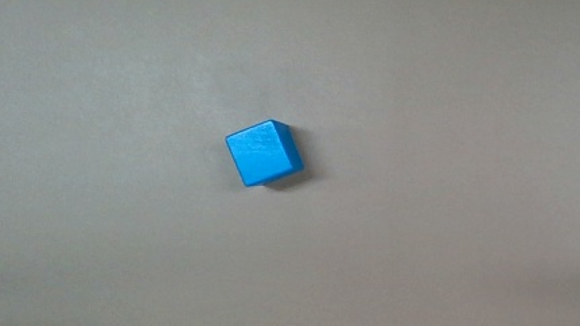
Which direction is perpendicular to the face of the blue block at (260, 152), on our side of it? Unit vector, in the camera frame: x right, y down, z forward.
[-0.22, 0.02, -0.98]
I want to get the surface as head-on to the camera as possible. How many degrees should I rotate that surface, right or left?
turn it right by 16°
